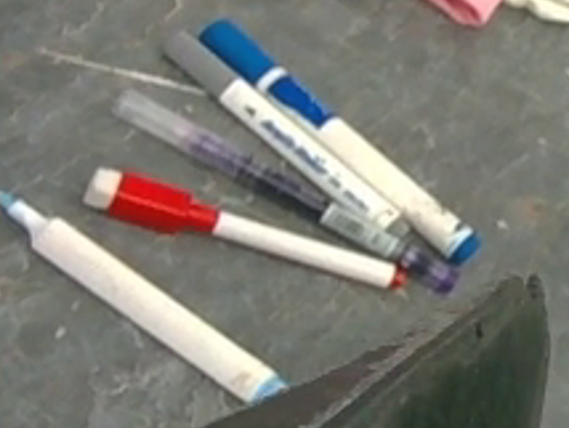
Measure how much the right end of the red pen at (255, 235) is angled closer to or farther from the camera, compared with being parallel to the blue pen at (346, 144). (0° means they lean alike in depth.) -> 28° farther
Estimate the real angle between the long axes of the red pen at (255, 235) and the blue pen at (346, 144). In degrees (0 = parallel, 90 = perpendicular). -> 37°
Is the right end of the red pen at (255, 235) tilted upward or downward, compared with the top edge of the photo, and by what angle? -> 17° down
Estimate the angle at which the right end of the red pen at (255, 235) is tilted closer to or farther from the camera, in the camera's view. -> 12° farther
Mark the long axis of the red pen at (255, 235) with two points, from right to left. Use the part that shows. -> (404, 282) and (89, 183)
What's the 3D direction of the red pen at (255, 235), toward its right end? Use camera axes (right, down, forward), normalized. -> (0.91, 0.34, 0.22)
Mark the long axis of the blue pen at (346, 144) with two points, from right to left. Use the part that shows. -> (471, 254) and (210, 24)
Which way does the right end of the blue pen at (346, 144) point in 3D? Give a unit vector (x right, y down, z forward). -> (0.69, 0.67, -0.27)
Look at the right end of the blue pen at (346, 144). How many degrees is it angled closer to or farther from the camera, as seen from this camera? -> 16° closer
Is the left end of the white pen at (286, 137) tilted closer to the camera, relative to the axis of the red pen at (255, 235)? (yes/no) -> No
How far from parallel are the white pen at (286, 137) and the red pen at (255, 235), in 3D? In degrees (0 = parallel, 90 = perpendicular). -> 37°
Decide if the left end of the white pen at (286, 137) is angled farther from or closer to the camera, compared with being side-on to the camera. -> Farther
